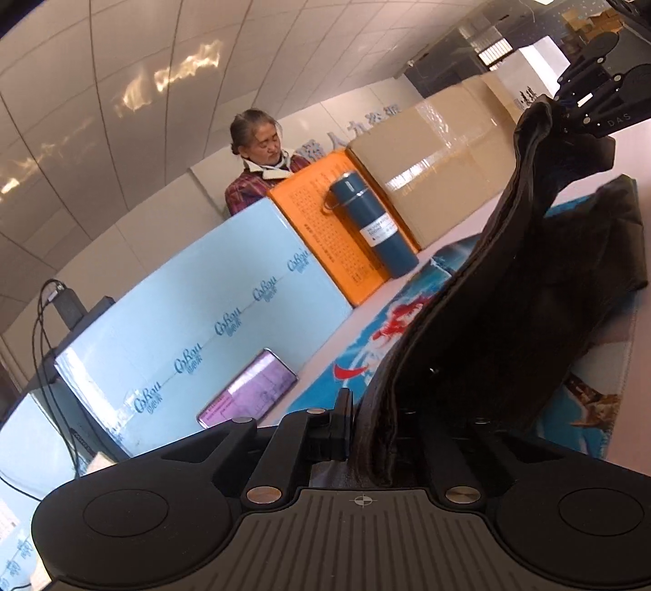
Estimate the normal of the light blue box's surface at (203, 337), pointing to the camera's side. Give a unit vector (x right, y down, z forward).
[0.50, -0.25, -0.83]

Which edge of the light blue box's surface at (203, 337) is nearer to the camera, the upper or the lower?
lower

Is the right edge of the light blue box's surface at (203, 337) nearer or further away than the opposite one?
further away

